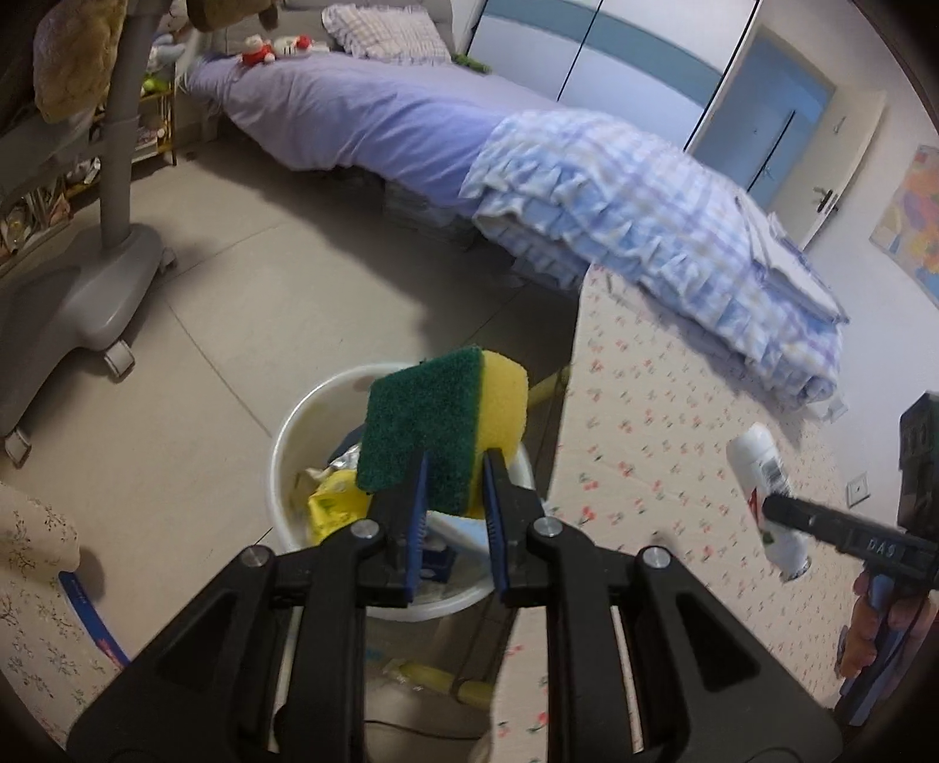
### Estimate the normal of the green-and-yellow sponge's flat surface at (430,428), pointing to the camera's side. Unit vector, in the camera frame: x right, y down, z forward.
(-0.72, -0.19, -0.66)

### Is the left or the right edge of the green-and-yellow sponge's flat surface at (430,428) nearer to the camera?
Right

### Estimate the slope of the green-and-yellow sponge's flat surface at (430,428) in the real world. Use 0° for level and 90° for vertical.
67 degrees

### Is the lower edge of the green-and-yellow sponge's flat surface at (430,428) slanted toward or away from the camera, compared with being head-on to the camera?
Toward

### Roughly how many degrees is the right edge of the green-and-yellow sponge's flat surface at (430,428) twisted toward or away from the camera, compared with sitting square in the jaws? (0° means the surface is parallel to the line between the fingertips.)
49 degrees toward

